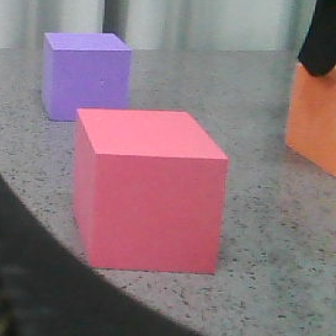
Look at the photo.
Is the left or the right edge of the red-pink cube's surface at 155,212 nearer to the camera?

Left.

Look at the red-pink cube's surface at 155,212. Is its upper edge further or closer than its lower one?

Closer.

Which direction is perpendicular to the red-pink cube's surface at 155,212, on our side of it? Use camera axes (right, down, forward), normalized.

x=0.21, y=0.44, z=-0.87

